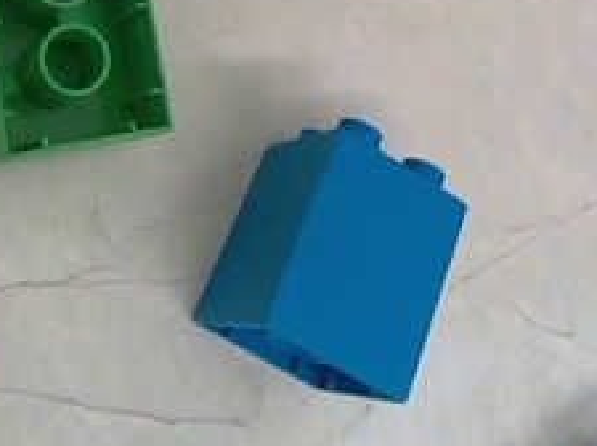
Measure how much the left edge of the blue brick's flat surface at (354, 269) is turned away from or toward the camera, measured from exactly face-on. toward the camera by 29°
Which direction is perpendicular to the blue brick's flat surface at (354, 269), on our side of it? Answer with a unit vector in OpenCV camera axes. x=0.45, y=-0.04, z=-0.89
